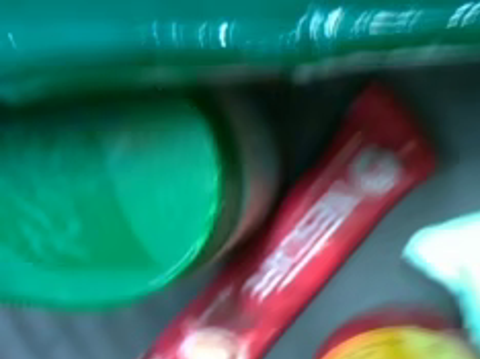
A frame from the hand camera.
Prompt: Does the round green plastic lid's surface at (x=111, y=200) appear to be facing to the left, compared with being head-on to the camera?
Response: yes

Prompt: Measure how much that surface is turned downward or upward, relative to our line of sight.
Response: 6 deg down

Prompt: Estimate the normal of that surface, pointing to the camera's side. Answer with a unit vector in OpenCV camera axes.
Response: [-0.24, 0.05, -0.97]

